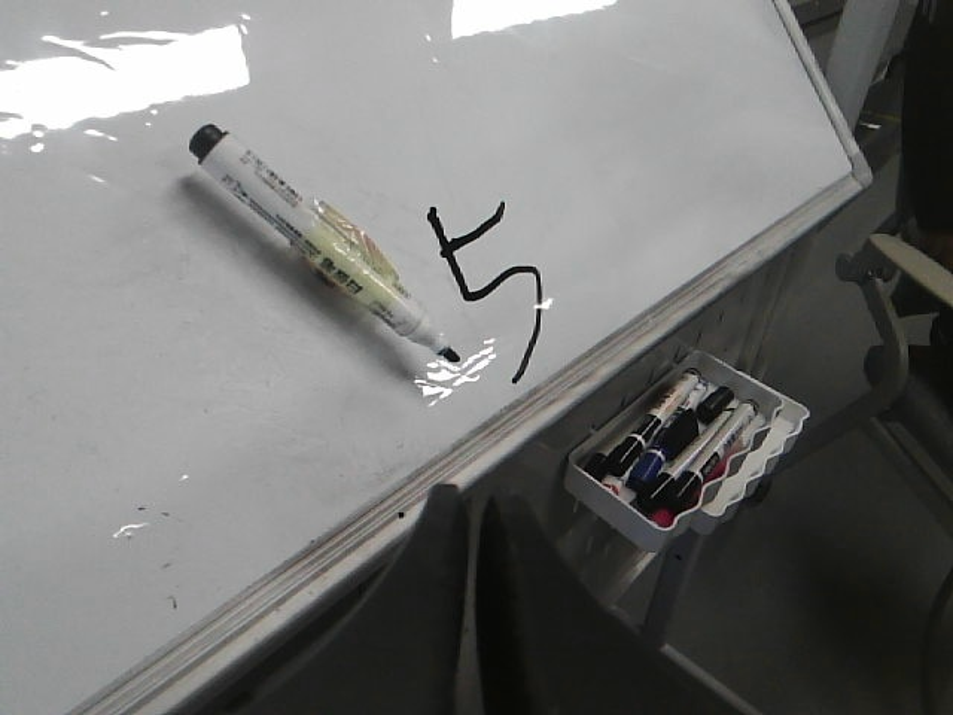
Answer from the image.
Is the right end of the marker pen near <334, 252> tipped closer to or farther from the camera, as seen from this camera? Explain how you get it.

Ends: right <458, 360>; left <196, 132>
Axis, left to right (right, down, forward): (0.69, 0.61, 0.39)
Result: Farther

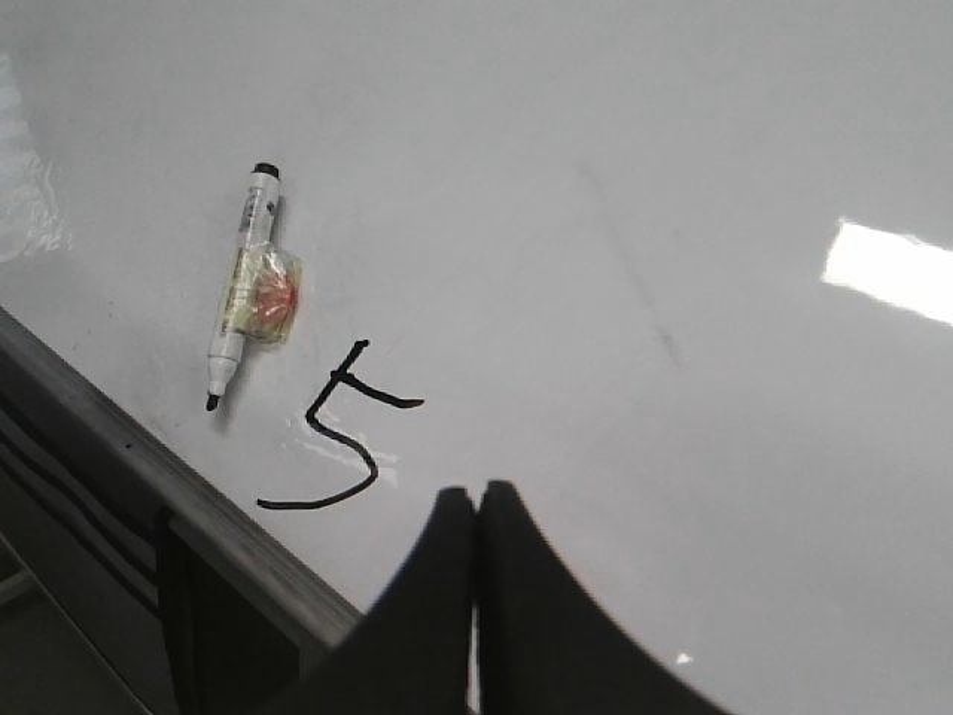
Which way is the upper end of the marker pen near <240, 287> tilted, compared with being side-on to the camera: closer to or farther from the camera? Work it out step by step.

Ends: upper <268, 164>; lower <210, 410>
Axis, lower to upper (right, down, forward): (0.15, -0.97, 0.22)
Result: Farther

